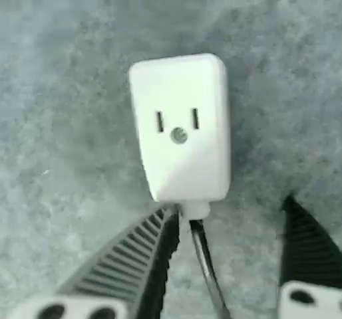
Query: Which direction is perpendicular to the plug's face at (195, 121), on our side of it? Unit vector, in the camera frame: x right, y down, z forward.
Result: (-0.31, 0.27, -0.91)
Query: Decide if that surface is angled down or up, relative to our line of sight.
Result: down
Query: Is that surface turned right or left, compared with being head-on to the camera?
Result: left
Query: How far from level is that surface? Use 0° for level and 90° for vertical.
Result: 2°
